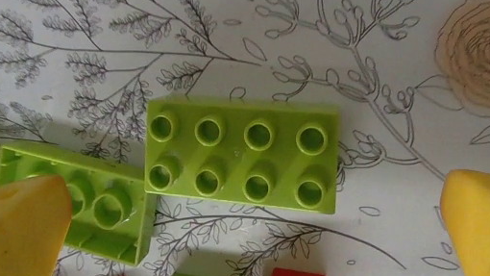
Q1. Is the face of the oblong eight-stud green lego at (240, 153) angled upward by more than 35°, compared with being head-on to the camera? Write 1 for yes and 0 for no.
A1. 0

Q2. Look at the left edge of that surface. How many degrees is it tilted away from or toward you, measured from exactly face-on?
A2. Away from me by 14°

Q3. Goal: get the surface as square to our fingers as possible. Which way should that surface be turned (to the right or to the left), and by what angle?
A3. Turn it to the right by 13°

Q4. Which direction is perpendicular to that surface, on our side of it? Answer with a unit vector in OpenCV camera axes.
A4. x=-0.23, y=0.21, z=-0.95

